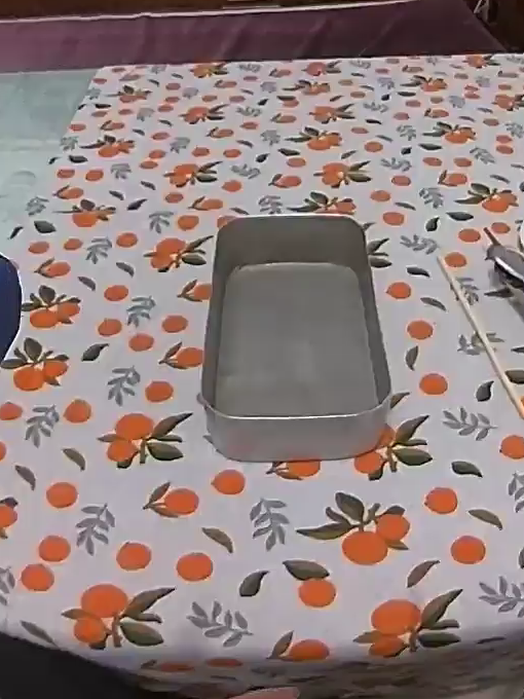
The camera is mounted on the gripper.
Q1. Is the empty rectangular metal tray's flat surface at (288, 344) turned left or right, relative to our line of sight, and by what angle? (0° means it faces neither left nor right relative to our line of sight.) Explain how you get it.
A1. Normal (right, down, forward): x=-0.03, y=-0.64, z=-0.76
Result: 1 degree left.

